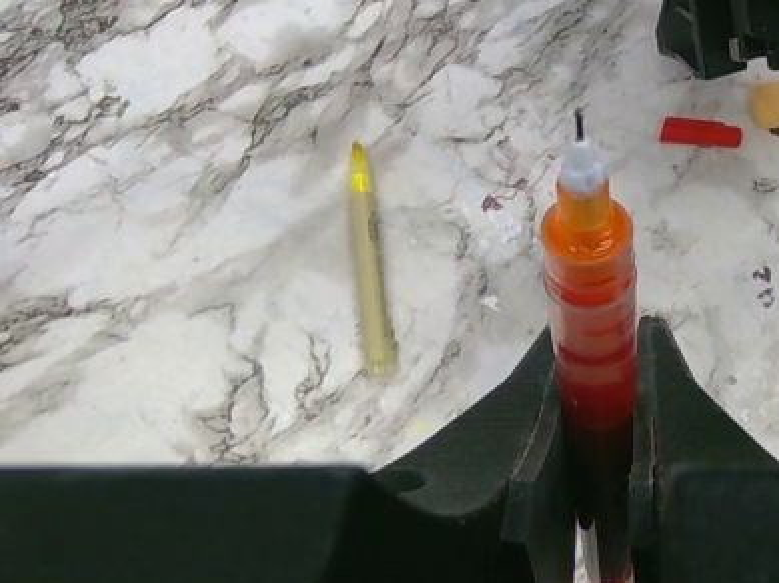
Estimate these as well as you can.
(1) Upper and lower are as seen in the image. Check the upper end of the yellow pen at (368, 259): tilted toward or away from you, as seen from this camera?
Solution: Away from me.
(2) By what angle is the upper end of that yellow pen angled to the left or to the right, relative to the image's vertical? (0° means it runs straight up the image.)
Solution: To the left by 6°.
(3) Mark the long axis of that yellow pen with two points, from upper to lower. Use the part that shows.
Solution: (356, 143) and (381, 374)
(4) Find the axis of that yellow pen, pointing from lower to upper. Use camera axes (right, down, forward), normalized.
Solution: (-0.11, -0.97, 0.19)
